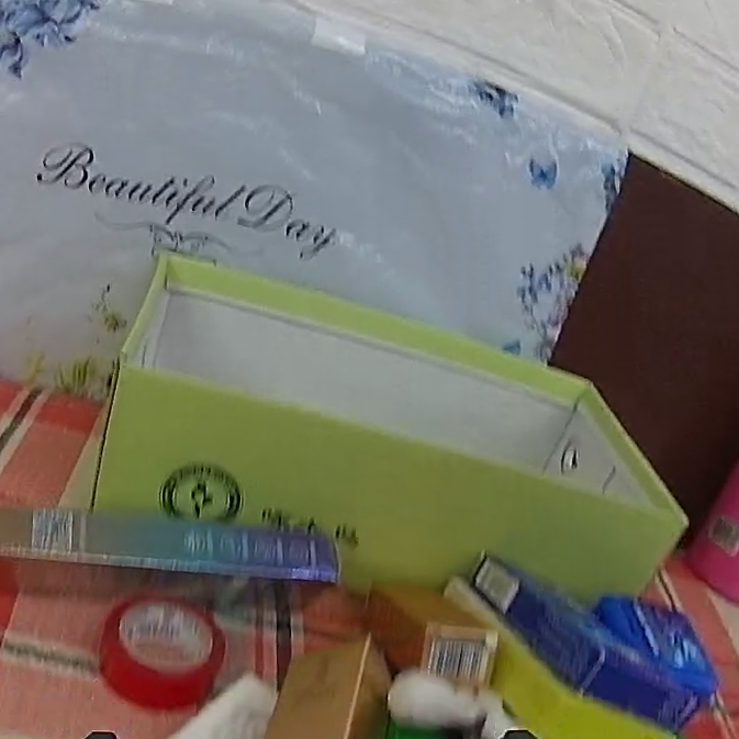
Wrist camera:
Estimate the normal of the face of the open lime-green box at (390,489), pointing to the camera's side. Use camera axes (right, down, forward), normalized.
[0.09, 0.43, -0.90]

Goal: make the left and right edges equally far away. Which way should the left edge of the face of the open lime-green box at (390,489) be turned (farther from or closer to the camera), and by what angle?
turn it 8 deg farther from the camera

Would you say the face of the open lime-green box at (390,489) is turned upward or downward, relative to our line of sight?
downward

